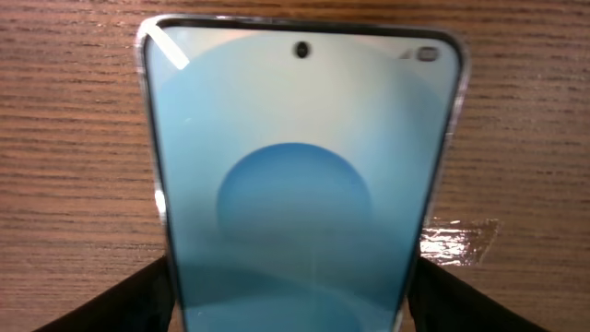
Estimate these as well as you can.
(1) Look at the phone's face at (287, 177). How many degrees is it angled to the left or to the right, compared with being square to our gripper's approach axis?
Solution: 0°.
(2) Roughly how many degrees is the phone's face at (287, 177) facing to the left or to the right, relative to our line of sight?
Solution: 1° to the left.
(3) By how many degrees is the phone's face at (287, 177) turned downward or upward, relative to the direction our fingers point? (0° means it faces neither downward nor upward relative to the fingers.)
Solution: 3° upward.
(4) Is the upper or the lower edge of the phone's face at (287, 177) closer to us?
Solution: The upper edge.
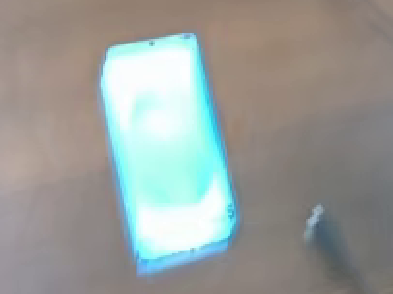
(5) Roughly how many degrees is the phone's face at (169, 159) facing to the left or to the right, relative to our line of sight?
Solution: 2° to the right.
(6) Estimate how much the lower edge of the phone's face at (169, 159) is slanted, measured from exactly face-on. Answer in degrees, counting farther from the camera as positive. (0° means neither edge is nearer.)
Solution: -1
